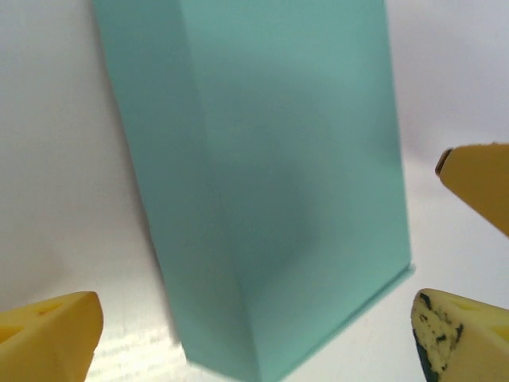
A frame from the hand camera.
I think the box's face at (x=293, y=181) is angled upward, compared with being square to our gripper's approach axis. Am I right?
yes

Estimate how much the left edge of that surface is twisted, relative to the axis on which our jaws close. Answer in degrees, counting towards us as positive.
38

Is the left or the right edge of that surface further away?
the right edge

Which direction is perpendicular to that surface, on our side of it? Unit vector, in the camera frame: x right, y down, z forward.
(0.60, 0.05, -0.80)

